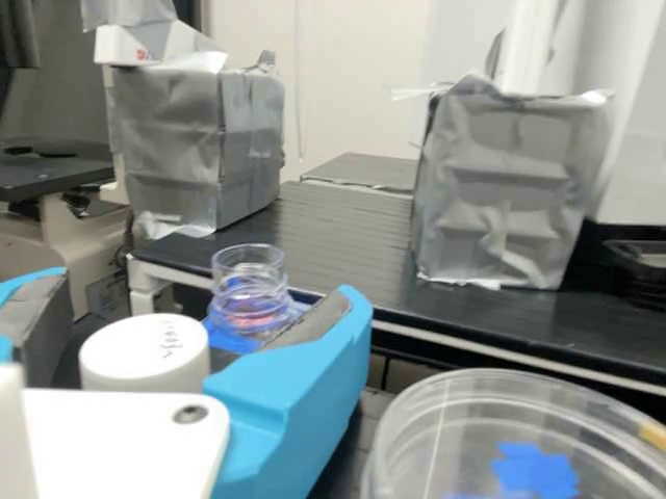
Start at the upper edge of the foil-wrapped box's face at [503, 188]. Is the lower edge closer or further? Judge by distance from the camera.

Further

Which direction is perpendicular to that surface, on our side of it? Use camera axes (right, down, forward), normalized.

x=-0.11, y=0.34, z=-0.94

